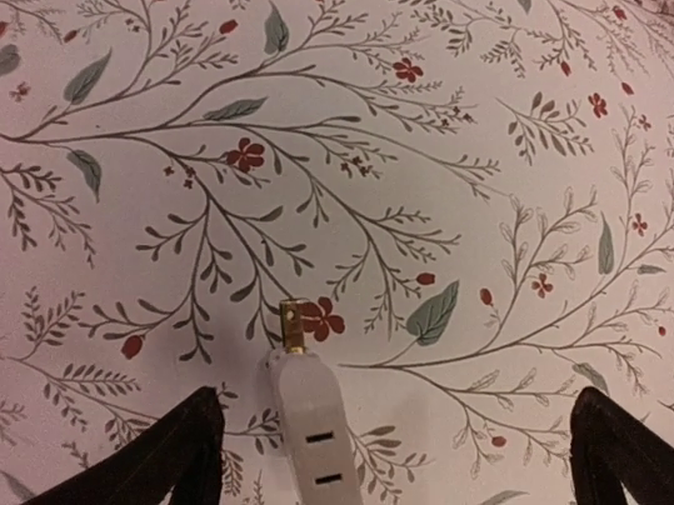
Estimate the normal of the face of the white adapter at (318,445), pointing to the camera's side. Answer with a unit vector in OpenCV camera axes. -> [0.14, -0.12, -0.98]
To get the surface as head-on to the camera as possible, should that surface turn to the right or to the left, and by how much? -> turn it to the left by 6 degrees
